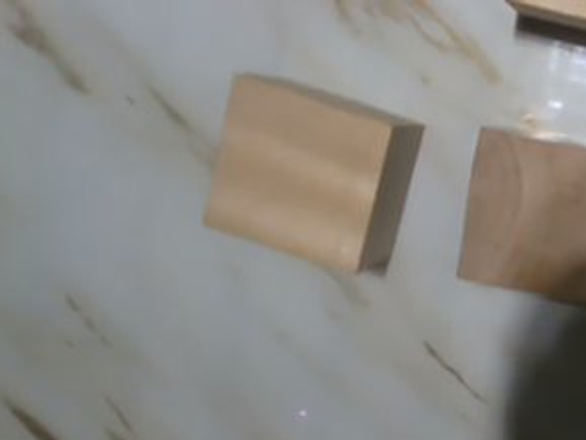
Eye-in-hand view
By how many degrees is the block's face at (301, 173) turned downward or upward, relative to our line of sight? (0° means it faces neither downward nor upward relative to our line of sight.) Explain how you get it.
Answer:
Normal (right, down, forward): (-0.31, 0.10, -0.94)
Result: down by 3 deg
